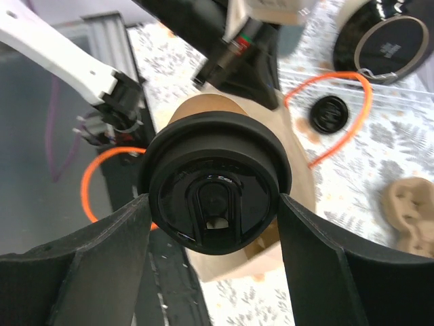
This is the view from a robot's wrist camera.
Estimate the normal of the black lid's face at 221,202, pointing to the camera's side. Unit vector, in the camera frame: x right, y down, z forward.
x=0.01, y=0.47, z=-0.88
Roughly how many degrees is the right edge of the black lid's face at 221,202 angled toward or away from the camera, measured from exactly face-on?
2 degrees away
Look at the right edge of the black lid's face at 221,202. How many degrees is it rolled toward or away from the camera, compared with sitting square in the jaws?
1 degree away
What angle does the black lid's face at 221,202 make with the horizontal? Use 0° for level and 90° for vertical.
45 degrees
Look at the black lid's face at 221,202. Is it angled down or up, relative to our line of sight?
Down
